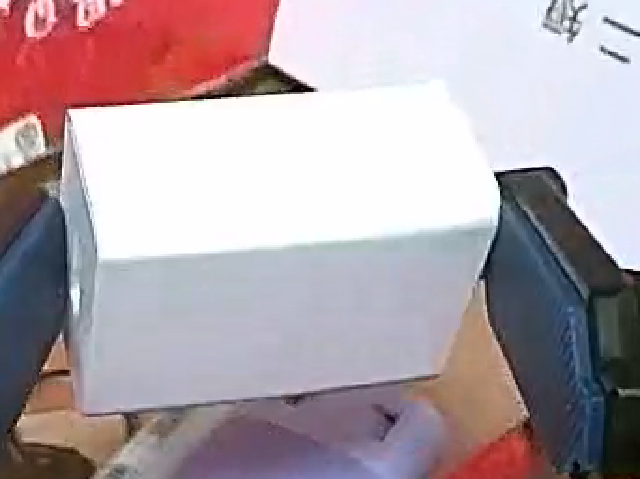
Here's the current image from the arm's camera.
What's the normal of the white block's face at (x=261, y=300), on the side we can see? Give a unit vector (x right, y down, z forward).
[0.20, 0.68, -0.70]
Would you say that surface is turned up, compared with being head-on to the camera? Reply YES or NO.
NO
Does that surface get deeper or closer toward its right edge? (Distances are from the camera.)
deeper
